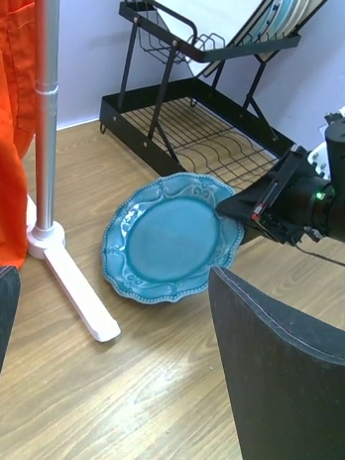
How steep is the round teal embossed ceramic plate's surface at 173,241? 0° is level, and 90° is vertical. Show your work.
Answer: Normal (right, down, forward): x=-0.33, y=-0.28, z=-0.90
Up: x=0.24, y=-0.66, z=-0.71
Result: 42°
